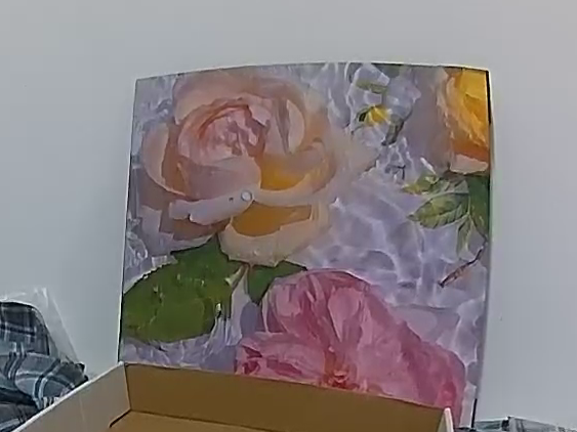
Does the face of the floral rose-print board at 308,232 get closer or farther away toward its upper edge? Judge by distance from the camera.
farther away

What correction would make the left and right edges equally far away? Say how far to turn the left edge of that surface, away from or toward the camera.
turn it 15° toward the camera

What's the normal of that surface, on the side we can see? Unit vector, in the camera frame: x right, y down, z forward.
[-0.29, -0.22, -0.93]

